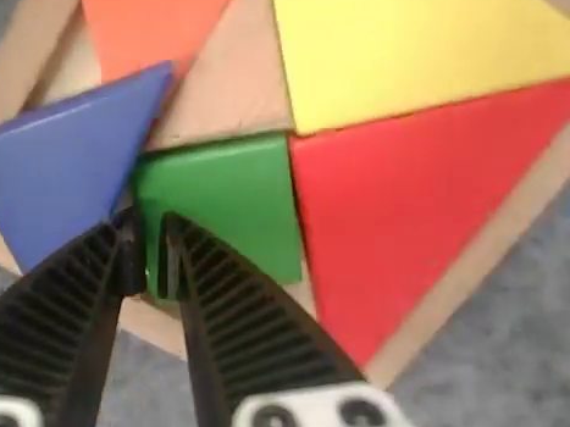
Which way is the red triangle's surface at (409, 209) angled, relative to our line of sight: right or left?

right

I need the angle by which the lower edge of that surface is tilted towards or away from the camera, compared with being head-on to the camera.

away by 26 degrees

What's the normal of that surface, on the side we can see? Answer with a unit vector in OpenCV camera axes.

(0.18, 0.42, -0.89)

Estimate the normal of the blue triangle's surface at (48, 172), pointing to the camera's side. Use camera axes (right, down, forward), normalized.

(0.22, 0.41, -0.89)

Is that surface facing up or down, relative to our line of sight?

down

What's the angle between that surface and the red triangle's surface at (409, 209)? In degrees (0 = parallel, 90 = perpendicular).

2 degrees

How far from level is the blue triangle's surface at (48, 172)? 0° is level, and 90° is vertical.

6 degrees

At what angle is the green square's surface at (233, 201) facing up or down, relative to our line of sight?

down by 25 degrees

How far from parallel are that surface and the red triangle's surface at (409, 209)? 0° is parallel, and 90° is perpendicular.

3 degrees

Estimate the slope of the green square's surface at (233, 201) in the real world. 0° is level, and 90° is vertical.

3 degrees

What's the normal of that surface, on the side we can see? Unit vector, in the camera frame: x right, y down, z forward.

(0.13, 0.44, -0.89)

